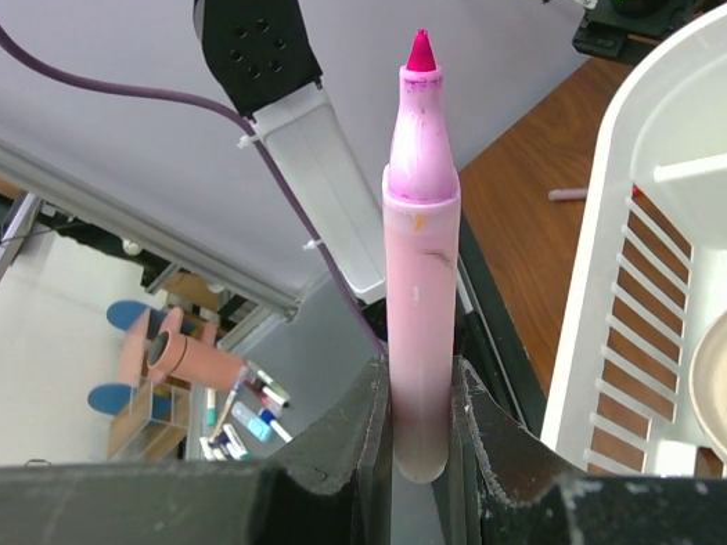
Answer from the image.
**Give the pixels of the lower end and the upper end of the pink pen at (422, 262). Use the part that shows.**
(423, 482) and (422, 31)

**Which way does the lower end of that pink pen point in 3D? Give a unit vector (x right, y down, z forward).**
[0.06, 0.87, 0.49]

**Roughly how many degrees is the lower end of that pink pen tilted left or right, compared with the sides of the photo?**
0 degrees

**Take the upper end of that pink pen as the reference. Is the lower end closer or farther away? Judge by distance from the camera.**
farther away

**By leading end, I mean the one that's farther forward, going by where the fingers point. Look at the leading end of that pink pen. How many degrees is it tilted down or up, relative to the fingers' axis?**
up by 72 degrees

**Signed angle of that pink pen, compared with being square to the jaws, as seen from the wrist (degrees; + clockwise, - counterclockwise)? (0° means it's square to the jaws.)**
0

